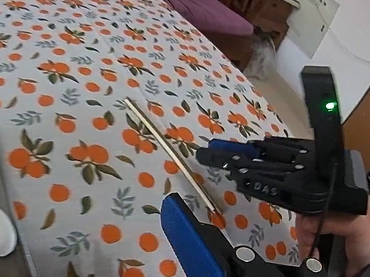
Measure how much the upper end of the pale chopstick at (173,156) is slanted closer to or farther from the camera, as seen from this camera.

16° farther

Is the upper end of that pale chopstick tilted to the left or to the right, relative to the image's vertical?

left

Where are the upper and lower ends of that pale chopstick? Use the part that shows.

(126,97) and (218,216)

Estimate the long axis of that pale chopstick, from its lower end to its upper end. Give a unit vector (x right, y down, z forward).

(-0.63, -0.73, 0.27)

